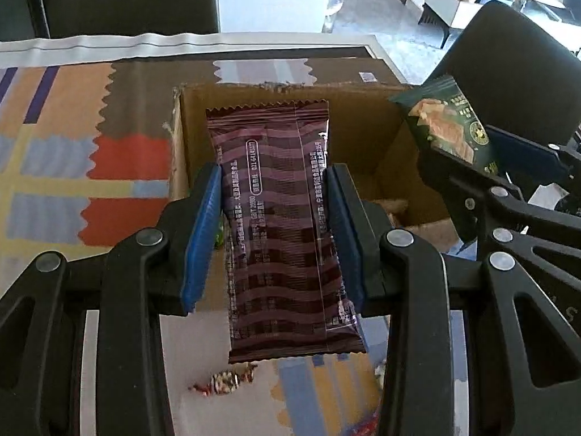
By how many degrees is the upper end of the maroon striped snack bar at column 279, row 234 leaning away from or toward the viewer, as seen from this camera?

away from the viewer by 8°

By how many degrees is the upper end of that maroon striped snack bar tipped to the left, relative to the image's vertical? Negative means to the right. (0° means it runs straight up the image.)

7

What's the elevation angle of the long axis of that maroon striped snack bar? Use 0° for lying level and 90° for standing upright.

19°

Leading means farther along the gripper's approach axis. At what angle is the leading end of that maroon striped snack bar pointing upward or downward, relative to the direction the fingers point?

upward by 43°

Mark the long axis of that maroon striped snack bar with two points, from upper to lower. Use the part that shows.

column 264, row 103 and column 294, row 363

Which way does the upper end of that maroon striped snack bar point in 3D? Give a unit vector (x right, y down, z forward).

[-0.12, -0.98, 0.16]

